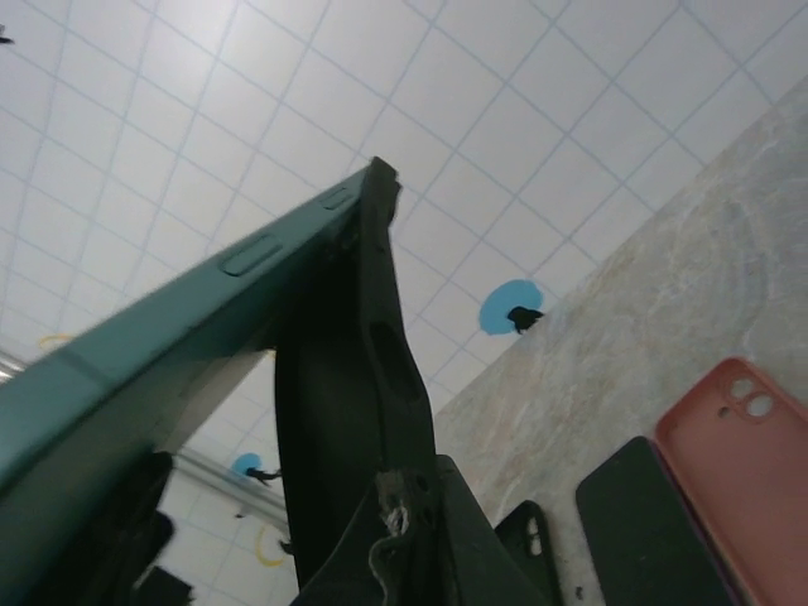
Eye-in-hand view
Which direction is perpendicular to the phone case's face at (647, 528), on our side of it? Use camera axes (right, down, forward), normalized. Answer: x=-0.85, y=-0.49, z=-0.19
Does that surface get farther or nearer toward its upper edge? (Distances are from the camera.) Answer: Farther.
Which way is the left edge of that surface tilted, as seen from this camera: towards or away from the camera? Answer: Away.
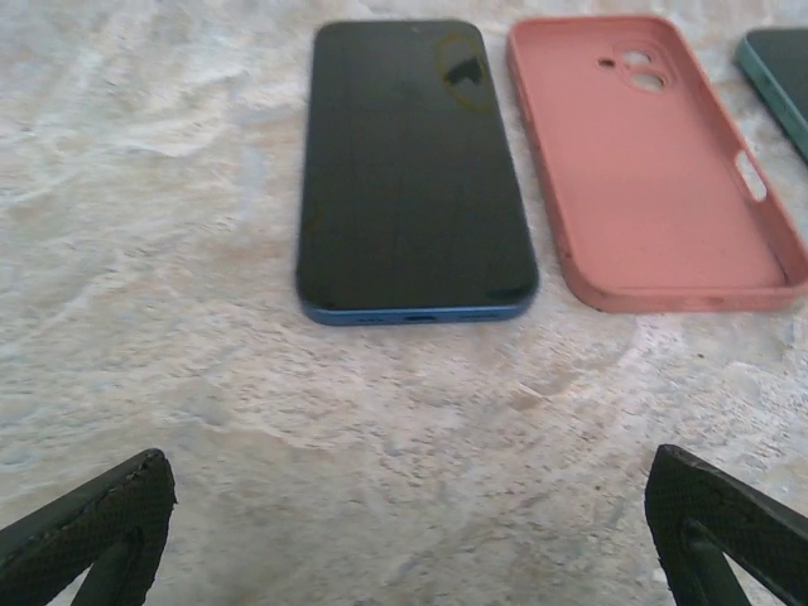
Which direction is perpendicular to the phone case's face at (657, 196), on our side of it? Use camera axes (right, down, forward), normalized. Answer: x=0.04, y=-0.55, z=-0.84
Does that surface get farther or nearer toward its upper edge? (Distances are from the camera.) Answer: Farther.
